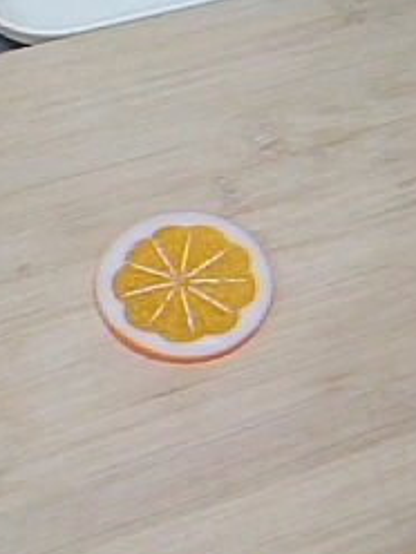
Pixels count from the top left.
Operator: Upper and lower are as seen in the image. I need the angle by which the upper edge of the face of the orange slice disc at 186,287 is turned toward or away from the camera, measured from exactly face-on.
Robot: 36 degrees away
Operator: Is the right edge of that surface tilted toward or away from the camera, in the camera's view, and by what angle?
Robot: 1 degree away
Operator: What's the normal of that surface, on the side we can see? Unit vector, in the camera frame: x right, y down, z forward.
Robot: (0.04, -0.60, -0.80)
